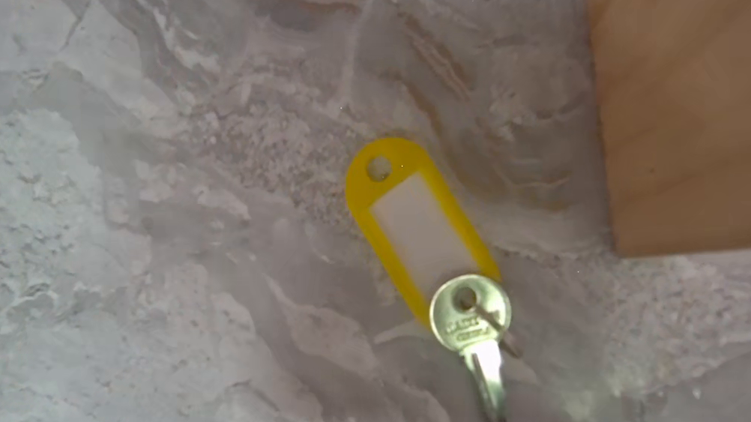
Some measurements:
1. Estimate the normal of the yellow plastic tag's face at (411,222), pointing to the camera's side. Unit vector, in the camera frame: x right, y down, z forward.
x=-0.13, y=-0.12, z=-0.98
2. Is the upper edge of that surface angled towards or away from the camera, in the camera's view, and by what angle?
6° away
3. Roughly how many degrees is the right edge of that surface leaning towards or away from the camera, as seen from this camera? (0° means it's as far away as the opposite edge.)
4° towards
